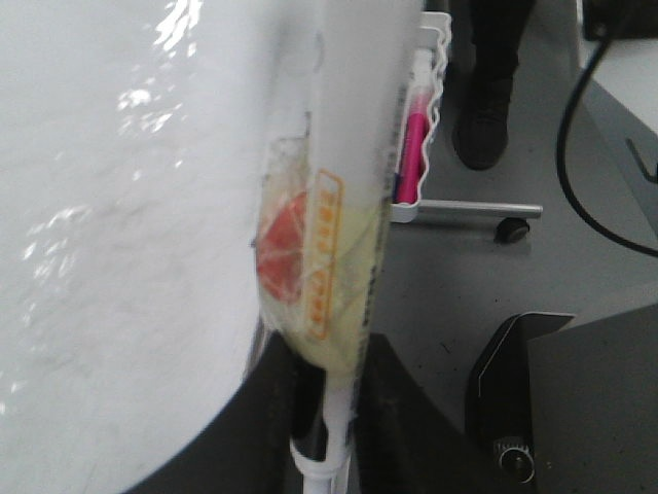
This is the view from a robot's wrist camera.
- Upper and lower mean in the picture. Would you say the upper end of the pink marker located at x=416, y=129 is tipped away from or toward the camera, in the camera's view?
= away
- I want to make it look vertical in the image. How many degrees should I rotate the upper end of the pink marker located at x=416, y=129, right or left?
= turn it 8° left
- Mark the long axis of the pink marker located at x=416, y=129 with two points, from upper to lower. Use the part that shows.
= x=426, y=49 and x=406, y=203
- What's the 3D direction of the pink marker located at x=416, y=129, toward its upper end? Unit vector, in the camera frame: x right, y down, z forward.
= x=0.19, y=-0.85, z=0.49
